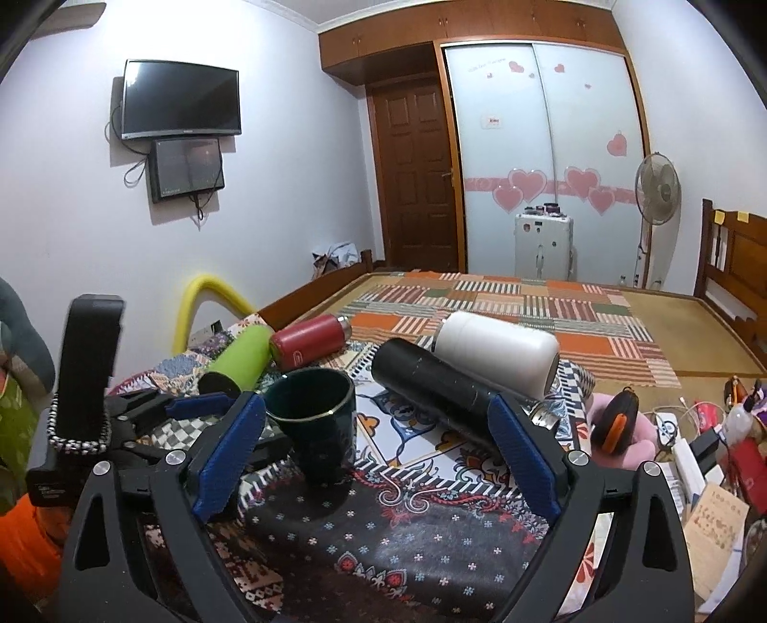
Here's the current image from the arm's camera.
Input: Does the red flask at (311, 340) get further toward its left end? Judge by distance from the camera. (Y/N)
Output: N
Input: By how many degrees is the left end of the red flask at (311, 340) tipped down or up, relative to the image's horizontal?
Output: Down by 22 degrees.
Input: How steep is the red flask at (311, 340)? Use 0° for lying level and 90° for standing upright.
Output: 1 degree.
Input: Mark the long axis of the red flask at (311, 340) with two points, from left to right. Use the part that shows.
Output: (272, 355) and (350, 324)
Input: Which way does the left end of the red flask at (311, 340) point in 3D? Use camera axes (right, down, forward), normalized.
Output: x=-0.75, y=0.30, z=-0.59
